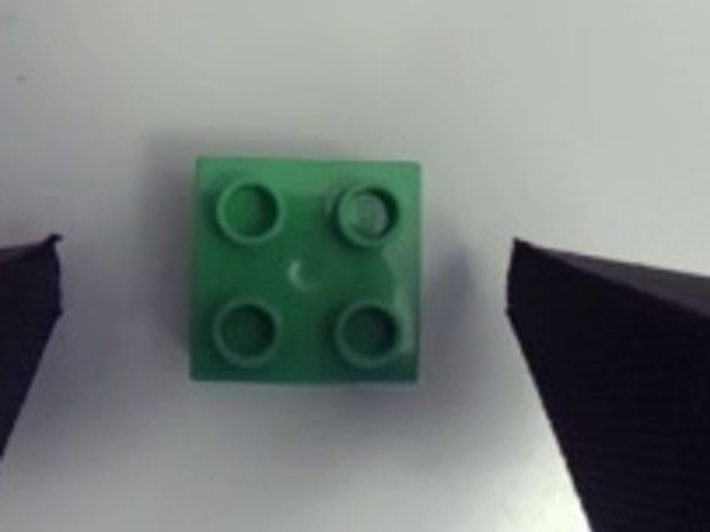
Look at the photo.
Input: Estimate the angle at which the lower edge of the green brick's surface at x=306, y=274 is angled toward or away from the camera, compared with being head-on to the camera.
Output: 1 degree away from the camera.
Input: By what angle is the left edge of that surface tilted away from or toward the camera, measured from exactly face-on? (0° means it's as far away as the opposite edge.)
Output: 1 degree toward the camera.
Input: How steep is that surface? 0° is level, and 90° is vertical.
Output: 3 degrees.
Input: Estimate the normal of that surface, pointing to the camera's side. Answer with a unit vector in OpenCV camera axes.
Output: x=0.07, y=0.00, z=-1.00
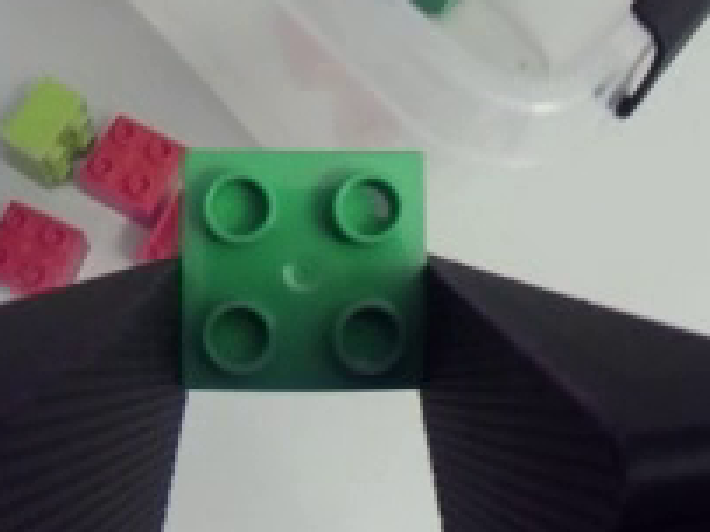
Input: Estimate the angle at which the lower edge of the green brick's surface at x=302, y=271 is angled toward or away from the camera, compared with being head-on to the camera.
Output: 7 degrees away from the camera.
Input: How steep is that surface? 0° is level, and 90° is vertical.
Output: 23 degrees.
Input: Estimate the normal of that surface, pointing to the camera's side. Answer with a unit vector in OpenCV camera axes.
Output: x=0.05, y=0.11, z=-0.99
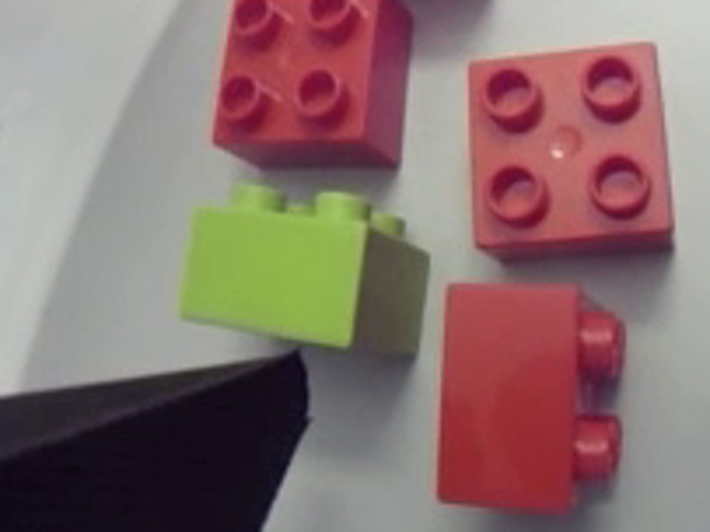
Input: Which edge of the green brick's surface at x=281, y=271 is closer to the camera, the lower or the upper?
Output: The lower edge.
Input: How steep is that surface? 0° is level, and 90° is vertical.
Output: 2 degrees.
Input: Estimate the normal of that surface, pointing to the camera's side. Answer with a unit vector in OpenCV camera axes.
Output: x=-0.36, y=-0.14, z=-0.92
